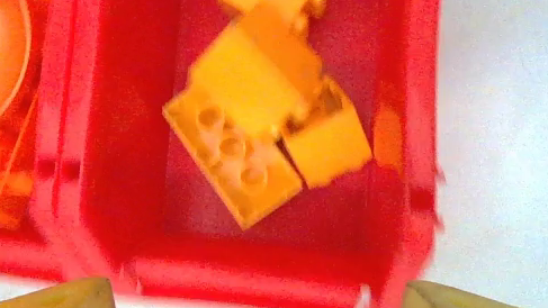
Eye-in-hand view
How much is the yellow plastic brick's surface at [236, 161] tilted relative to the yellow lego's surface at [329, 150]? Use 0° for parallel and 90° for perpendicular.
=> 35°
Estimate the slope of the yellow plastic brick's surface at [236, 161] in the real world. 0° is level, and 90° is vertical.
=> 3°
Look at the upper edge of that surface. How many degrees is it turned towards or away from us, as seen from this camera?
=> 1° away
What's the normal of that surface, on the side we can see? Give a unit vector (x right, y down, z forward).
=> (-0.04, -0.03, -1.00)
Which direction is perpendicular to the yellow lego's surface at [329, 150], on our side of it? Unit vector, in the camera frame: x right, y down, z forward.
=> (0.23, 0.48, -0.84)
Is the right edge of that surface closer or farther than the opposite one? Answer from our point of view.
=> farther
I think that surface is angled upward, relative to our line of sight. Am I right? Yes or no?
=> no
